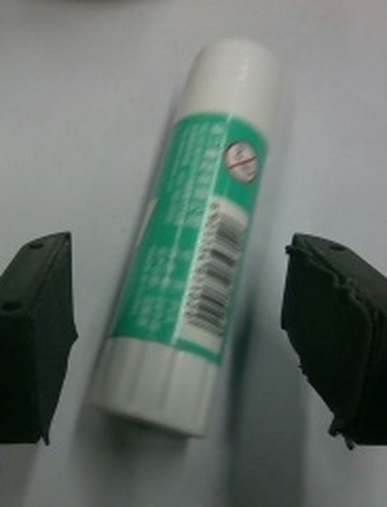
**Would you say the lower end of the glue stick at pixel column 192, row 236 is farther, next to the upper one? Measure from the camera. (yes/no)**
no

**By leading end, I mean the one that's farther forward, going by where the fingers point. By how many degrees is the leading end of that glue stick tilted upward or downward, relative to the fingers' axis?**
upward by 52 deg

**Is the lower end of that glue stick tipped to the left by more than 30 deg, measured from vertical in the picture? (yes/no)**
no

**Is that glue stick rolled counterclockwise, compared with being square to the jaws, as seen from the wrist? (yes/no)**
no

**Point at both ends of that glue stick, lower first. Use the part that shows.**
column 147, row 423 and column 239, row 39

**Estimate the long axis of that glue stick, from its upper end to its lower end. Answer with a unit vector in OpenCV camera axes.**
(-0.21, 0.91, -0.37)

